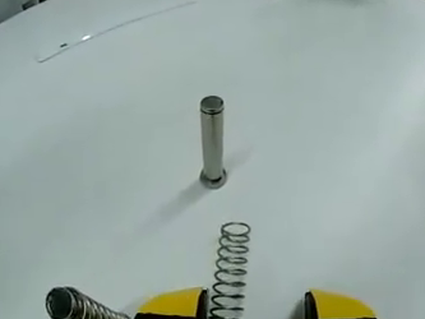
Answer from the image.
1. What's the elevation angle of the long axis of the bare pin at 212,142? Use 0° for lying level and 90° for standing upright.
89°
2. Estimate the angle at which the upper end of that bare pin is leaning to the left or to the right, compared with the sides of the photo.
1° left
